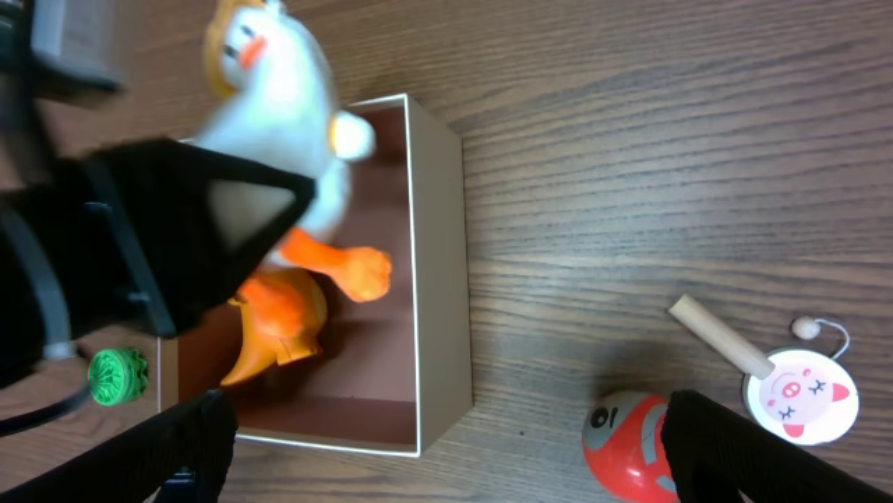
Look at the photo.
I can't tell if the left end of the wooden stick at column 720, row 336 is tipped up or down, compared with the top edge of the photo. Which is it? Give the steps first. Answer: Ends: left column 675, row 302; right column 769, row 374
Result: up
